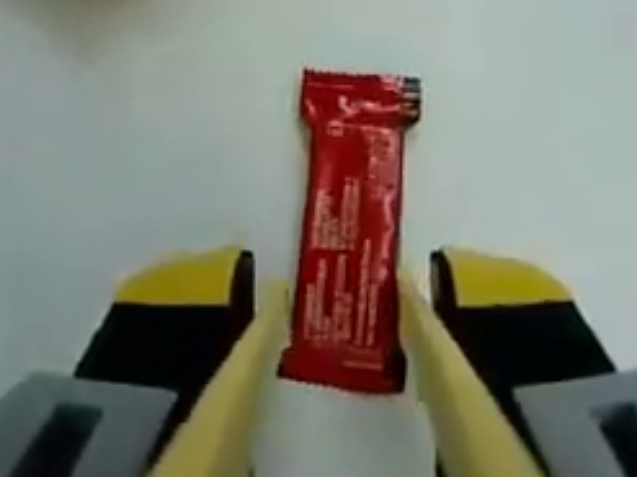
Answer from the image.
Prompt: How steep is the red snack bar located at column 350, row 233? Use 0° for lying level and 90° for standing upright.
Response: 2°.

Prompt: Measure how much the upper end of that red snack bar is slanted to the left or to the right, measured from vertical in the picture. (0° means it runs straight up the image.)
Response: 3° to the right.

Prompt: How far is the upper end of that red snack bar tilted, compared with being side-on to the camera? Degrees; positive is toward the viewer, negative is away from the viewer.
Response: -8

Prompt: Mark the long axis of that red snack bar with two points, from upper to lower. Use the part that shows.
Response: column 358, row 72 and column 341, row 392

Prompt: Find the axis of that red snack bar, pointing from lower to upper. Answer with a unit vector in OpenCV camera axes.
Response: (0.07, -0.99, 0.11)

